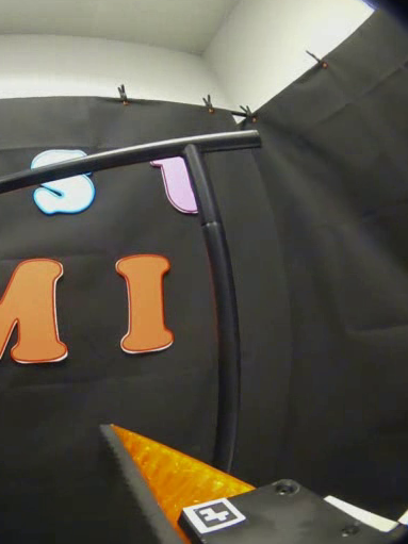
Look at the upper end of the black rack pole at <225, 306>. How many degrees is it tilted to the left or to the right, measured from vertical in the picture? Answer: to the left by 6 degrees
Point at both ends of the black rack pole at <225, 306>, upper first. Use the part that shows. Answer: <187, 143> and <219, 471>
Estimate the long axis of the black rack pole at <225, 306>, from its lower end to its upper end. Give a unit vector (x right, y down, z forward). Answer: [-0.13, -0.99, 0.09]
